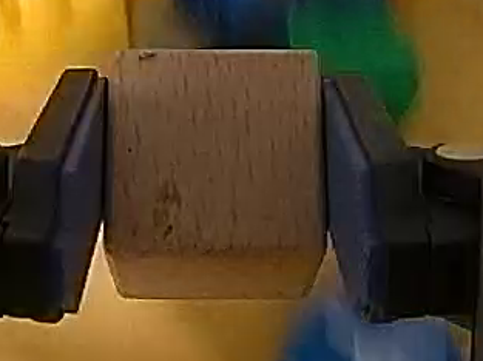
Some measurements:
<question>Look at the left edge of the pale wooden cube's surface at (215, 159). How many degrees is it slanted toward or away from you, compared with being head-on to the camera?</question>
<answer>5 degrees away</answer>
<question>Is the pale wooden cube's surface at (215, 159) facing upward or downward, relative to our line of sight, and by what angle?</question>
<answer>12 degrees up</answer>
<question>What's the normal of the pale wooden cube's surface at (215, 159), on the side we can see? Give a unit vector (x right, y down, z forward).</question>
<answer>(-0.07, -0.18, -0.98)</answer>
